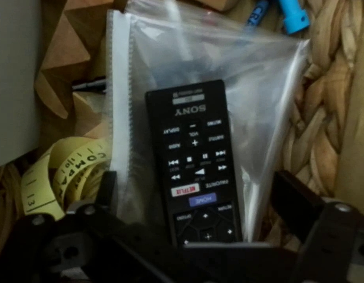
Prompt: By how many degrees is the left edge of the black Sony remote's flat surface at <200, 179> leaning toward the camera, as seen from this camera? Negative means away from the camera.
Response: 19

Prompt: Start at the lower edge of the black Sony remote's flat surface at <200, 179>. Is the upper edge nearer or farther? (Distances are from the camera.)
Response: Nearer

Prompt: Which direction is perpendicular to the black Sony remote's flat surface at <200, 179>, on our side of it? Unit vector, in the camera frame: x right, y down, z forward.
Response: [0.26, 0.10, -0.96]

